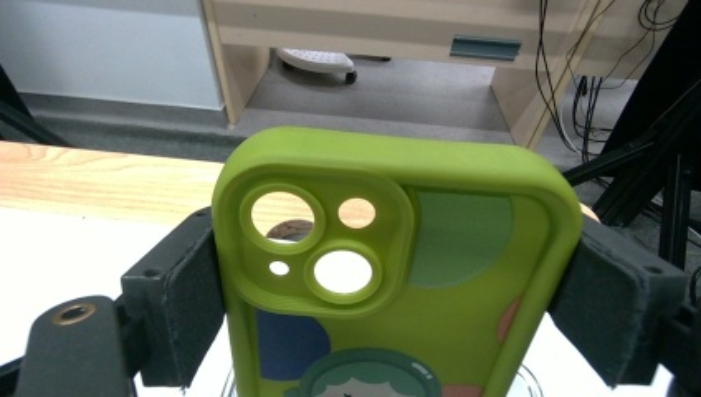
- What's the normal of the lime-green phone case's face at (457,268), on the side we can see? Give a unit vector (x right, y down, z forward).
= x=-0.01, y=0.45, z=-0.89
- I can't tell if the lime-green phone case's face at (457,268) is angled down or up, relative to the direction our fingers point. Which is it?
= down
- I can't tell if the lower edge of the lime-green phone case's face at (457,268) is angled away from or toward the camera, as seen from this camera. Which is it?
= away
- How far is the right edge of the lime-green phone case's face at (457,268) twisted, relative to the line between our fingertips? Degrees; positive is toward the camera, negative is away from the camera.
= 1
